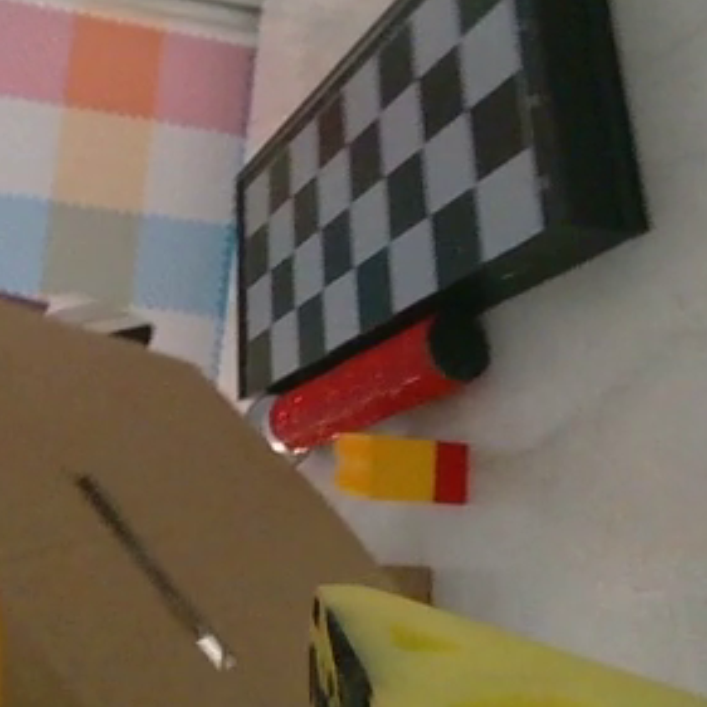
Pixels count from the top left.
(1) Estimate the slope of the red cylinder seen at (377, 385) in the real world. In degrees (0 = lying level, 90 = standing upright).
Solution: 4 deg.
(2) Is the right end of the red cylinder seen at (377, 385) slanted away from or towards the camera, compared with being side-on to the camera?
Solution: Towards the camera.
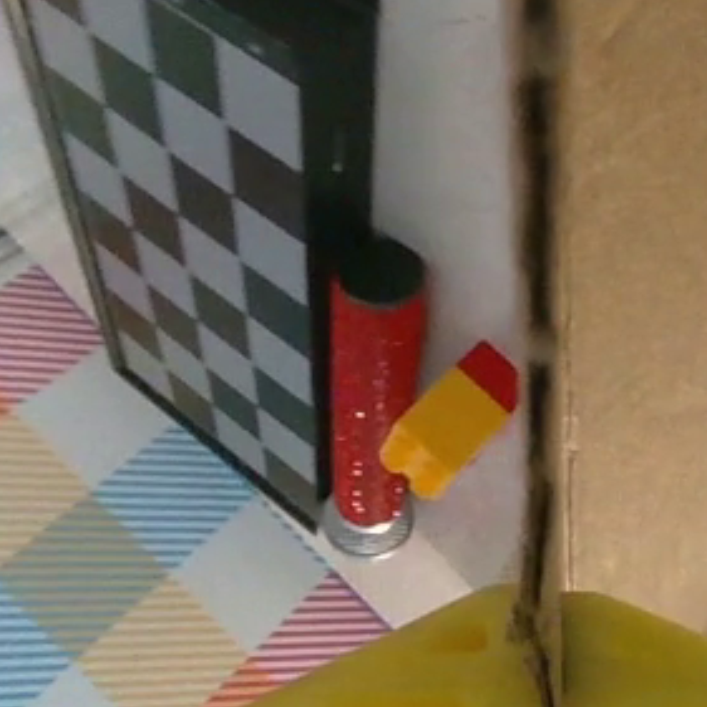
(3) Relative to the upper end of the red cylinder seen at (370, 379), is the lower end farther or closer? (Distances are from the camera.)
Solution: Farther.
